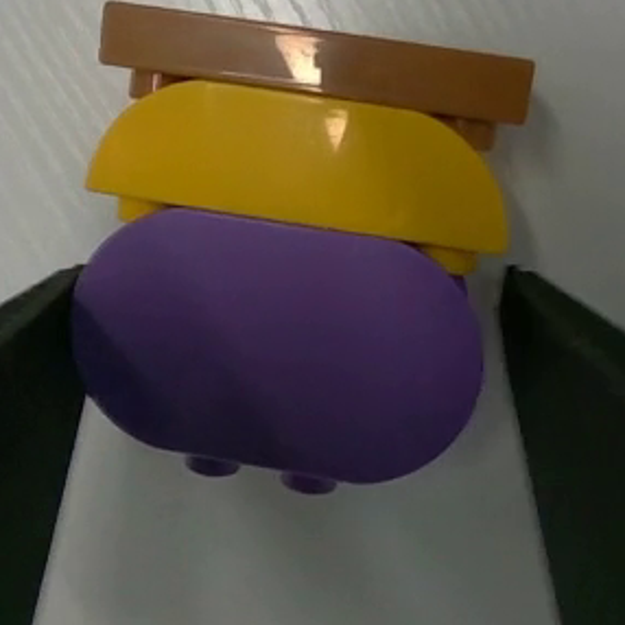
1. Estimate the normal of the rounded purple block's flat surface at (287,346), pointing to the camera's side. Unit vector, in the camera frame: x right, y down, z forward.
(-0.11, 0.24, -0.96)
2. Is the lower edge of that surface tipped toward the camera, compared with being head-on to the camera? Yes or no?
no
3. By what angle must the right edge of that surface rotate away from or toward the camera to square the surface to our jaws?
turn it away from the camera by 5°
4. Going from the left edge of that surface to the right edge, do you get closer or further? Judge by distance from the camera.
closer
